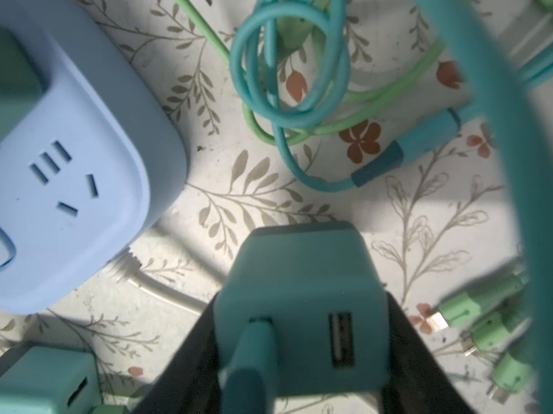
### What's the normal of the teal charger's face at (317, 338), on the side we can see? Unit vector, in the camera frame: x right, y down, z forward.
(-0.13, 0.32, -0.94)

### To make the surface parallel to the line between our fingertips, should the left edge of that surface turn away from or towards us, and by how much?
turn it 3 degrees towards us

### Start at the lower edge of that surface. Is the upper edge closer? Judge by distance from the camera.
yep

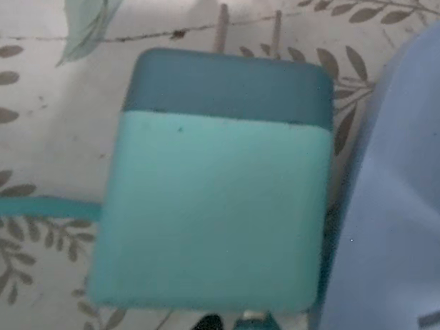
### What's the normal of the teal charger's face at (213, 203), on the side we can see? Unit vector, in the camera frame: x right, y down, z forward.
(-0.13, -0.03, -0.99)

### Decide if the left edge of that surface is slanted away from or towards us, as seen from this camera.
away from us

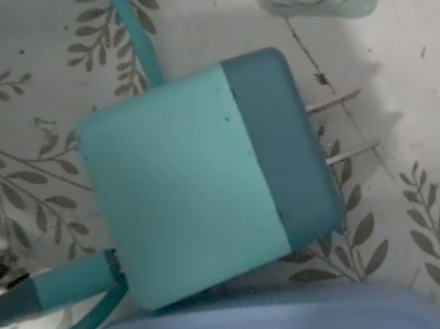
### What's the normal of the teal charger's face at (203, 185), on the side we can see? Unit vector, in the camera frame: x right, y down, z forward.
(-0.21, -0.07, -0.98)

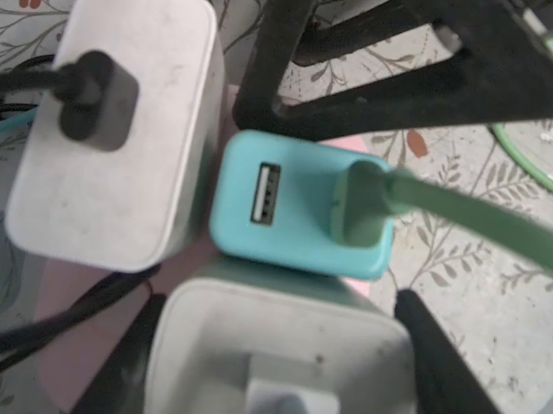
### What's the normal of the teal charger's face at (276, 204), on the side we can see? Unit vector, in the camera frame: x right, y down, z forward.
(-0.02, -0.01, -1.00)

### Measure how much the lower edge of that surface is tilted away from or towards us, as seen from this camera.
1 degree towards us

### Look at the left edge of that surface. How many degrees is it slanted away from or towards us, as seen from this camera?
1 degree away from us

